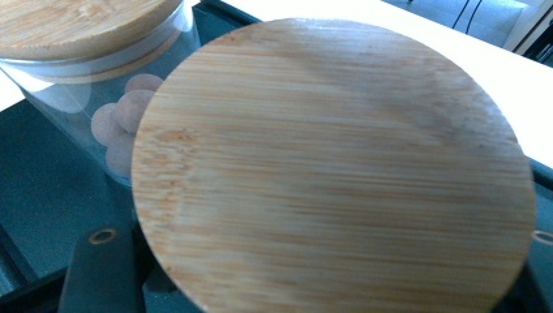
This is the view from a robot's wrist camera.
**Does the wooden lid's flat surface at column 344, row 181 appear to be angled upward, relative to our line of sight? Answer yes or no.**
Yes.

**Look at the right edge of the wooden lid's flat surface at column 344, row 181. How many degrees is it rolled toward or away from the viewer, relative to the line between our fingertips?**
1 degree toward.

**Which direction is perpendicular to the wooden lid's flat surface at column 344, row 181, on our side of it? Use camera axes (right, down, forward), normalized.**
[-0.01, -0.50, -0.87]

